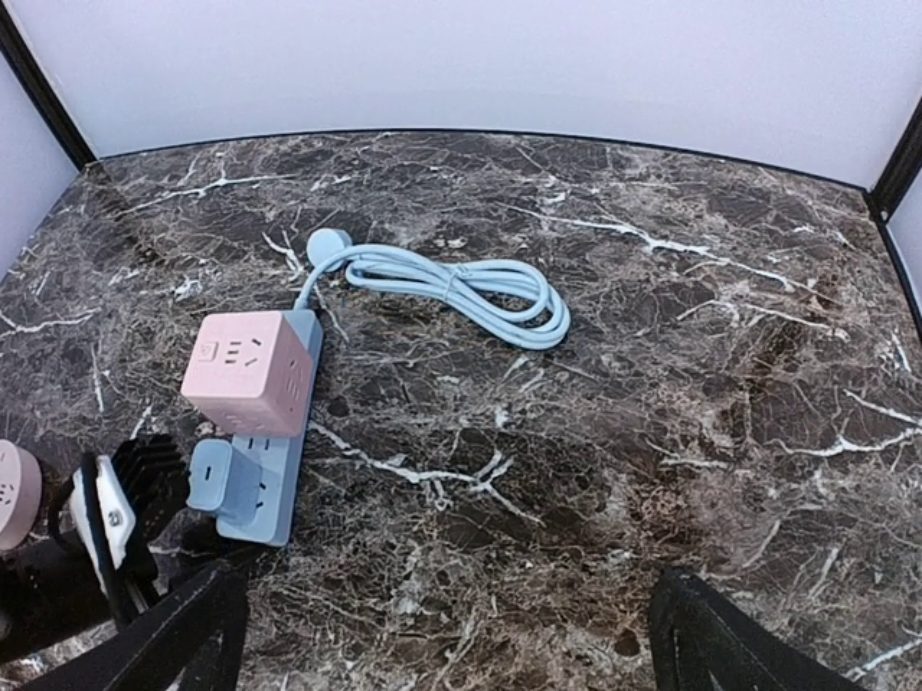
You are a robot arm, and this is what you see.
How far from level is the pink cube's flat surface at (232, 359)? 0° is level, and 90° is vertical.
3°
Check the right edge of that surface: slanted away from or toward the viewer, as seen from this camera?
toward the viewer
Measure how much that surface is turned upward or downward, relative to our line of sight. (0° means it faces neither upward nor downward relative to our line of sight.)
upward by 31°
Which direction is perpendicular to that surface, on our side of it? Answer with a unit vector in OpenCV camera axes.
[-0.08, -0.49, -0.87]
